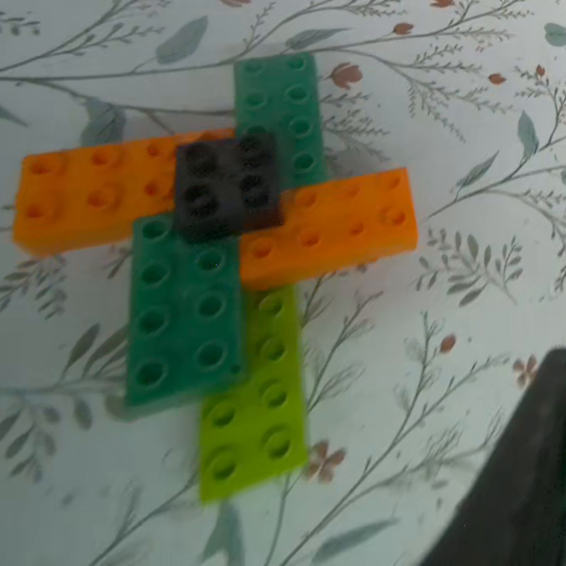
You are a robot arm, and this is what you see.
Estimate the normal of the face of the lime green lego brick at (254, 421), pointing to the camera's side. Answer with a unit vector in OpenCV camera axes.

(-0.20, -0.29, -0.94)

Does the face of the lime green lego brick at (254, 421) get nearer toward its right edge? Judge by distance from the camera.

Yes

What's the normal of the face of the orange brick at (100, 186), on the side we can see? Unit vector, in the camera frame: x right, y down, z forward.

(-0.15, -0.23, -0.96)

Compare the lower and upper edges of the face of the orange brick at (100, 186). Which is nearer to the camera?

The lower edge

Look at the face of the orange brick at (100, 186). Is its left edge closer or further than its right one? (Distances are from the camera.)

Further

